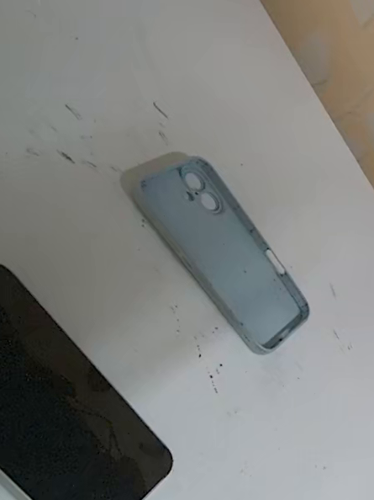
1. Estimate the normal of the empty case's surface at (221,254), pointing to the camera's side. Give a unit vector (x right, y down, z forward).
(0.54, -0.44, -0.72)
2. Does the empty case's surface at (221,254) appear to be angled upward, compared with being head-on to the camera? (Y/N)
Y
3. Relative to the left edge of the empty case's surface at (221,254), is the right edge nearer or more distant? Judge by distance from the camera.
more distant
